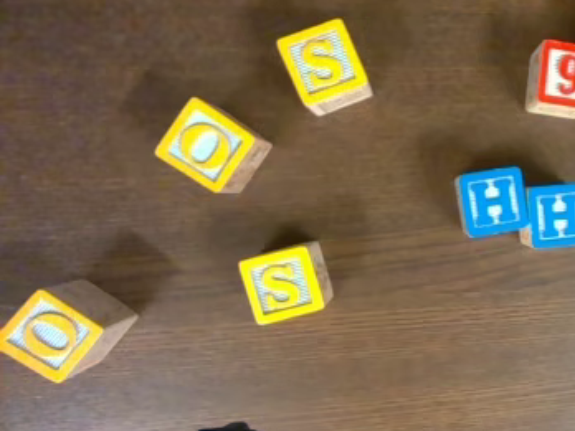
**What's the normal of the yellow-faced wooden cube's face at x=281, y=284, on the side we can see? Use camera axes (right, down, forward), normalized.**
(-0.20, 0.03, -0.98)

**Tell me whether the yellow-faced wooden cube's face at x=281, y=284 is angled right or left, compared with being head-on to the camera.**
left

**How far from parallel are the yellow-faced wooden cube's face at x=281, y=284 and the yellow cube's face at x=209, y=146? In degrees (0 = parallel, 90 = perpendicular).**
0°

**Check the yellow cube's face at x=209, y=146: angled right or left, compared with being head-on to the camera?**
left

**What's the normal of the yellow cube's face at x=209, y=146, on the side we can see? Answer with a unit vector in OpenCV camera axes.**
(-0.21, 0.03, -0.98)

